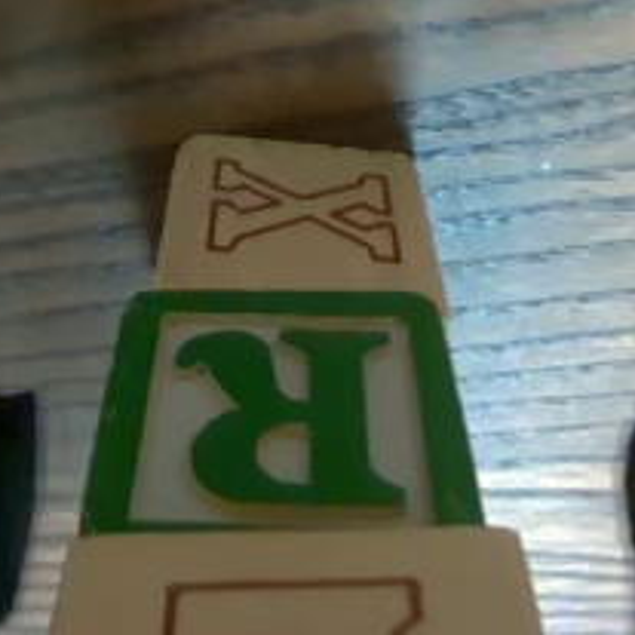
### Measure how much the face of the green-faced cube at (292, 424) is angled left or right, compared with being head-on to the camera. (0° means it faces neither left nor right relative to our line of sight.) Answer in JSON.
{"direction": "right", "degrees": 2}

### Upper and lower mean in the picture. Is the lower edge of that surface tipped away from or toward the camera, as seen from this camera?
Toward

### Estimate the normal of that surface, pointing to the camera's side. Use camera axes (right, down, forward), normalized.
[0.04, -0.77, -0.64]

